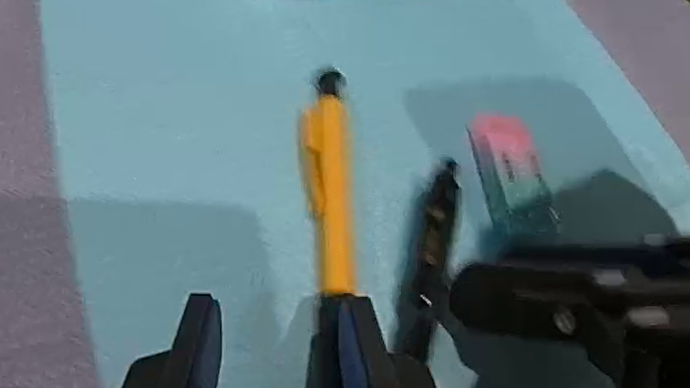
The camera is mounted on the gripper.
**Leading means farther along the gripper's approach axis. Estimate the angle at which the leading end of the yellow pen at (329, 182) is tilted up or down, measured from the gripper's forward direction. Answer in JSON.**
{"direction": "up", "degrees": 42}

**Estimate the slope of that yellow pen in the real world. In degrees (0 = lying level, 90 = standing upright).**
1 deg

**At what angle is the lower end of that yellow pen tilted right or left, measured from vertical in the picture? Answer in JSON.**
{"direction": "right", "degrees": 4}

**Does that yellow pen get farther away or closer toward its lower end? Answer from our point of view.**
closer

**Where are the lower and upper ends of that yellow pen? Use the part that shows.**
(337, 295) and (319, 70)

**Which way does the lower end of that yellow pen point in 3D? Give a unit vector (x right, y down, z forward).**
x=0.08, y=0.86, z=-0.51

